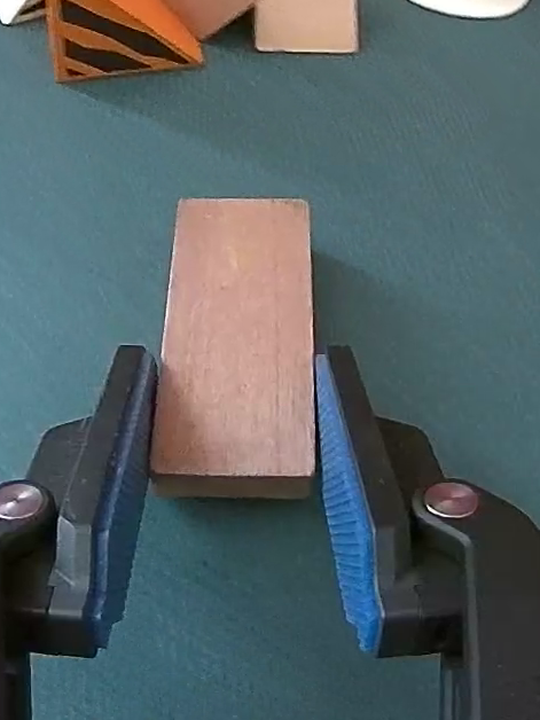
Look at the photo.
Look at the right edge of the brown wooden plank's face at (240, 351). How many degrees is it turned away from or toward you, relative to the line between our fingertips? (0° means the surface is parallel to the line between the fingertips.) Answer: Toward me by 1°.
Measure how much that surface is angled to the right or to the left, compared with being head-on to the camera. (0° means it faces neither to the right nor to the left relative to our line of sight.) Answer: 0°.
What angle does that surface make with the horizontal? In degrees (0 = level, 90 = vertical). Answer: 8°.
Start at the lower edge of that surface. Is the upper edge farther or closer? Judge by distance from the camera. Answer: Farther.
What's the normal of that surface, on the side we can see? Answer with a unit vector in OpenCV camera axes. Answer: [0.03, -0.54, -0.84]
